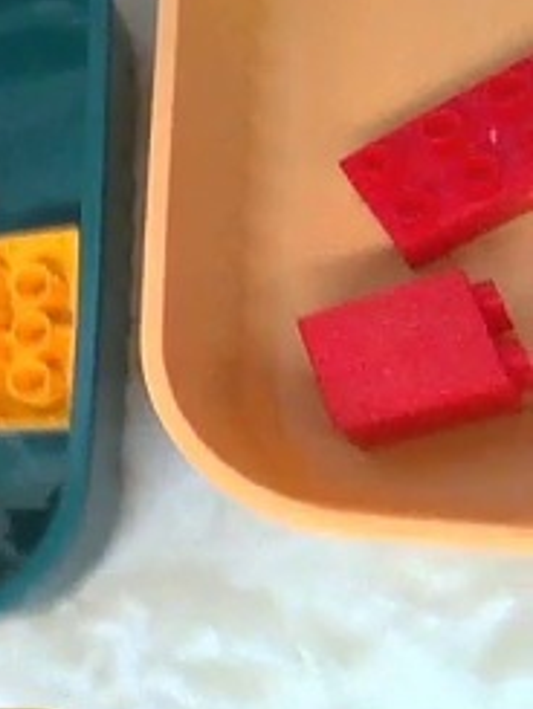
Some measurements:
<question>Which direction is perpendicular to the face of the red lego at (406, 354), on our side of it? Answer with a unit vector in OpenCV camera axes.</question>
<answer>[-0.25, -0.24, -0.94]</answer>
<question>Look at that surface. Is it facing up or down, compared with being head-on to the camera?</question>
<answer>Up</answer>
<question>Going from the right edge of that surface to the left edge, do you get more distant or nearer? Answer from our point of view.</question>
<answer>More distant</answer>
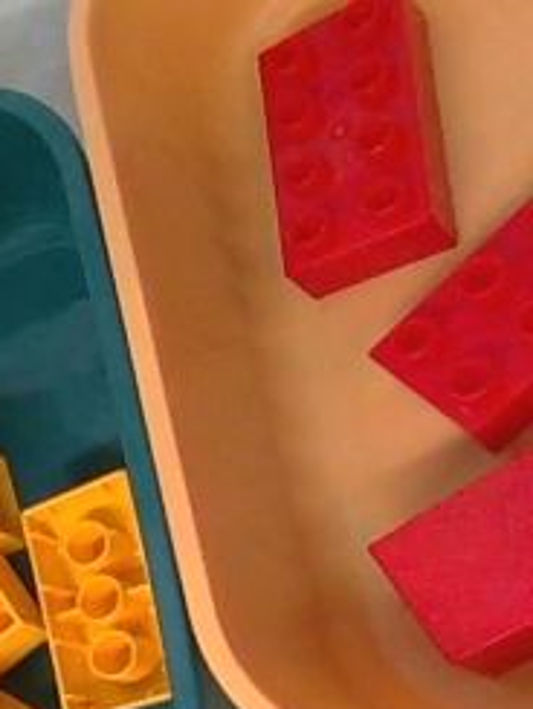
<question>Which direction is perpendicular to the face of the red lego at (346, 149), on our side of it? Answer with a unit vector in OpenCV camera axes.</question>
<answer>[-0.31, -0.31, -0.90]</answer>
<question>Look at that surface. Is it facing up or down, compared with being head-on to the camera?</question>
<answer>Up</answer>
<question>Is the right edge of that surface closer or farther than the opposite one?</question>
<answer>Closer</answer>
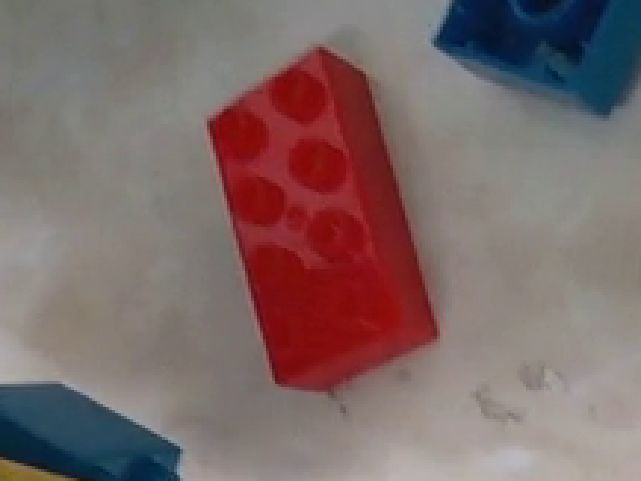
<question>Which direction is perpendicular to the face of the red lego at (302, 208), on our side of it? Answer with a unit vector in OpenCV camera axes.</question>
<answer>[-0.53, -0.18, -0.83]</answer>
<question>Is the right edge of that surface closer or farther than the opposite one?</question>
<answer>Closer</answer>
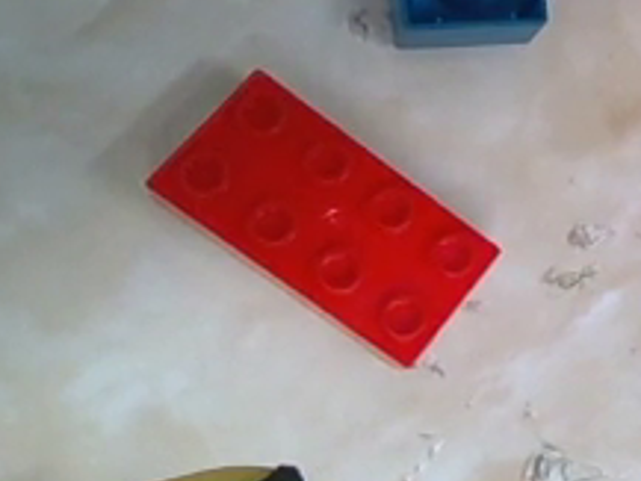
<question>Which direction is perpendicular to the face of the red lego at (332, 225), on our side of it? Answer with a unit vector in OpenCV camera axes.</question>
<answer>[0.02, -0.09, -1.00]</answer>
